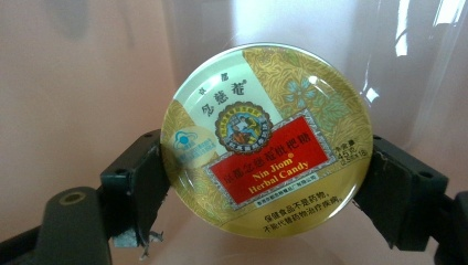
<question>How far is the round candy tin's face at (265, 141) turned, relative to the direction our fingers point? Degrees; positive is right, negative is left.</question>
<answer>-5</answer>
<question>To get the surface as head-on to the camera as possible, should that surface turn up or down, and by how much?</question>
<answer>Turn it up by 19°</answer>
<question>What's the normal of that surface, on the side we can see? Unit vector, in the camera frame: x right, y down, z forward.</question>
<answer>(-0.08, 0.28, -0.96)</answer>
